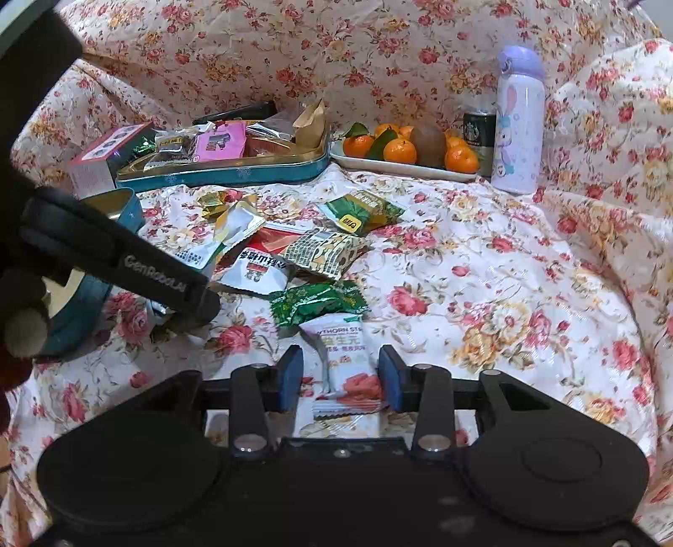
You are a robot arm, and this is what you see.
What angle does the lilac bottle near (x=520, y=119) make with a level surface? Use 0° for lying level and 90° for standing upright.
74°

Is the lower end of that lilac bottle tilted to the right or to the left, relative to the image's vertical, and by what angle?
5° to the left

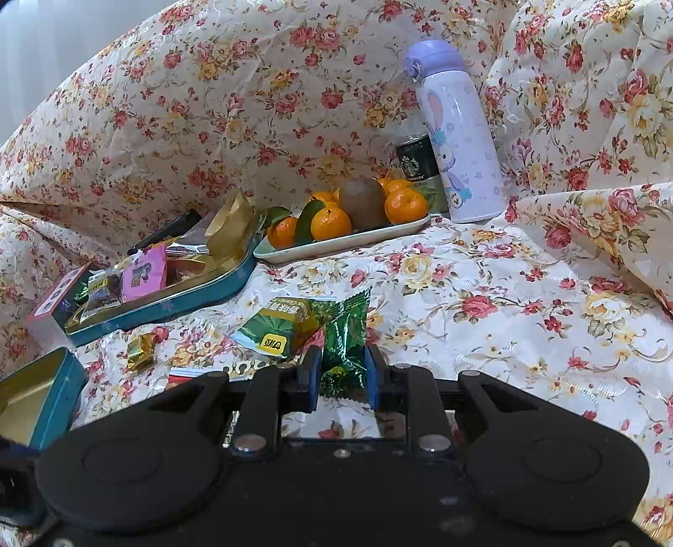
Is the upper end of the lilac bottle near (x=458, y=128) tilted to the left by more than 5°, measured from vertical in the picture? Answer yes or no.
yes

